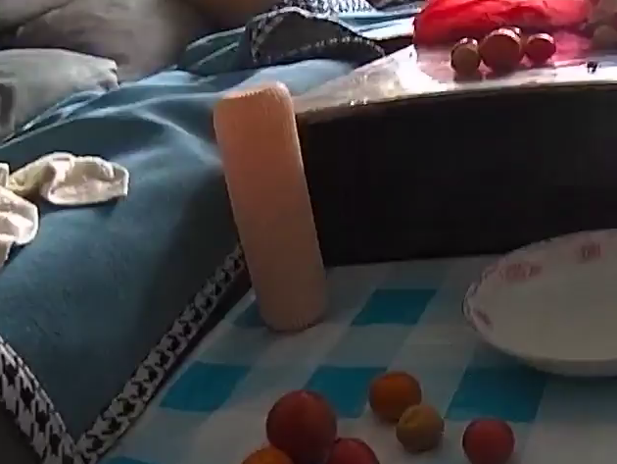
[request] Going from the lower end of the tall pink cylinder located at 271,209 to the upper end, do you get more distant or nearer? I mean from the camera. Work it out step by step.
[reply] Ends: upper 249,88; lower 298,329
Axis, lower to upper (right, down, forward): (-0.21, -0.94, -0.26)
Result: nearer
